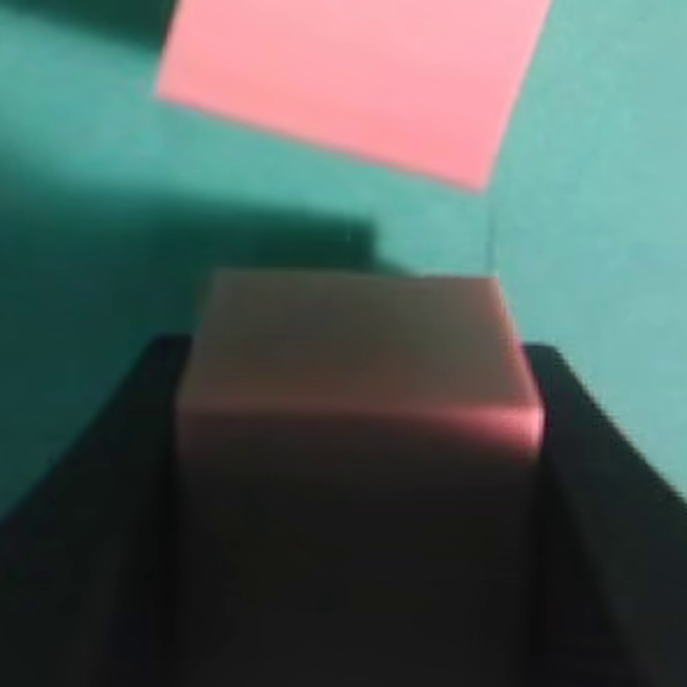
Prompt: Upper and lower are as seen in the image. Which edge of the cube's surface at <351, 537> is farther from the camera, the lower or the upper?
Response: the lower edge

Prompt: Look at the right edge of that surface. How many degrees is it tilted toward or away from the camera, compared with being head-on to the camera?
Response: 1° away from the camera

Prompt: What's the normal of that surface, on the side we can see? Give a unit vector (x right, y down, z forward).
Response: x=0.01, y=0.47, z=-0.88

